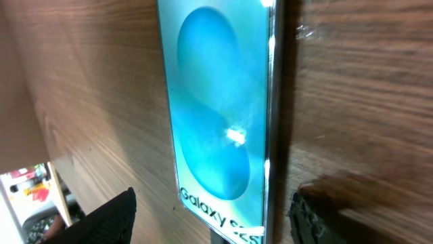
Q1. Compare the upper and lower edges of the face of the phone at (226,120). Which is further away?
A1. The lower edge.

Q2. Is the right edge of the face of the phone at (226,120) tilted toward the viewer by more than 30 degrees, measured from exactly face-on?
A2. Yes.

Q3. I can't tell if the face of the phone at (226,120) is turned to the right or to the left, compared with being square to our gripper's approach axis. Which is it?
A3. To the left.

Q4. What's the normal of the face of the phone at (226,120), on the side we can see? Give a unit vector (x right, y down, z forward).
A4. x=-0.68, y=0.27, z=-0.68

